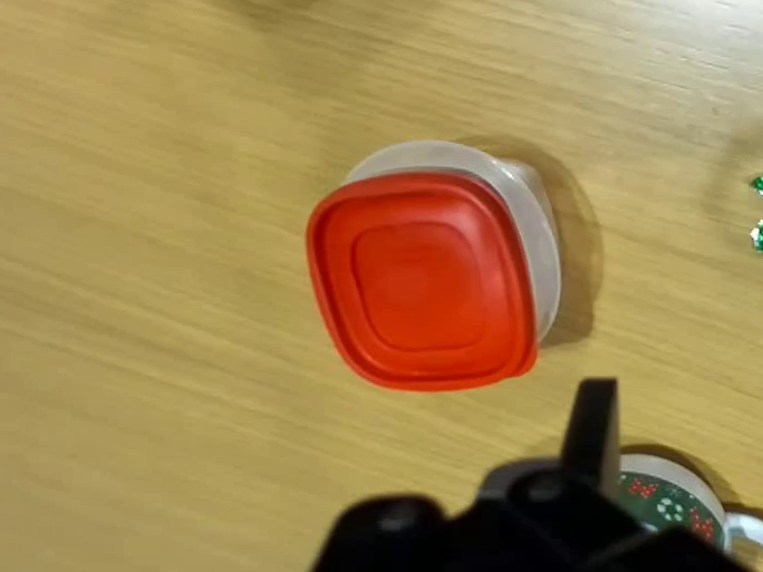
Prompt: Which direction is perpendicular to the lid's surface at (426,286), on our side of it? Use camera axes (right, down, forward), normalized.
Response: [-0.51, 0.38, -0.77]

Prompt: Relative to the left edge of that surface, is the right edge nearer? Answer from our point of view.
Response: yes

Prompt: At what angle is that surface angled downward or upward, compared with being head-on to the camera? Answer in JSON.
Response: {"direction": "down", "degrees": 25}

